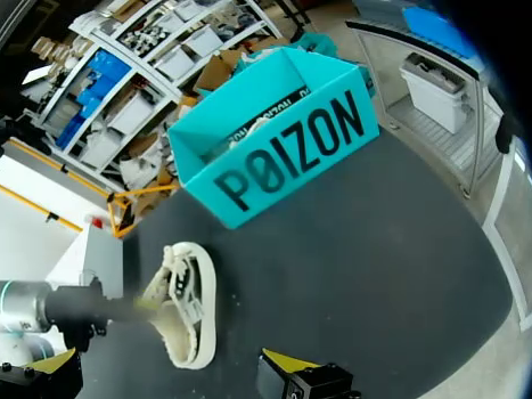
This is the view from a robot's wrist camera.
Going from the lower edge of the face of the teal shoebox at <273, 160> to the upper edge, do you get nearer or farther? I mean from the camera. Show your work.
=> Normal (right, down, forward): (0.33, 0.60, -0.73)
Result: nearer
